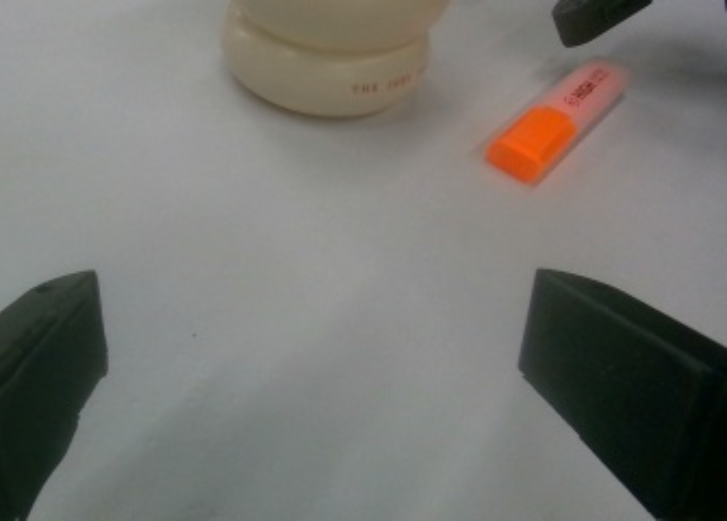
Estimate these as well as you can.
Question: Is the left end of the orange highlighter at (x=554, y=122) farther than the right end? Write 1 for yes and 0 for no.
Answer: 0

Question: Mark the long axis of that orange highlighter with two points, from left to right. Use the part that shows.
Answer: (x=501, y=172) and (x=616, y=63)

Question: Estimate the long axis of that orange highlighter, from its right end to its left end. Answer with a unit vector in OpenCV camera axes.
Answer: x=-0.60, y=0.54, z=-0.60

